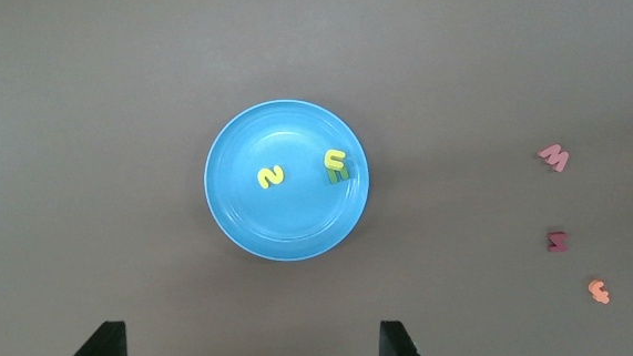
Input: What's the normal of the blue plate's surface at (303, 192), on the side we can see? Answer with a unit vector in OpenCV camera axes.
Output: [0.07, 0.17, -0.98]
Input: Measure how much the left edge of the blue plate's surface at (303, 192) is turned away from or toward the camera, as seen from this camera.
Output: 2 degrees toward.
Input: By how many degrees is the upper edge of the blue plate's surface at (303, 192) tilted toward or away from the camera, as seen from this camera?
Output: 12 degrees toward.
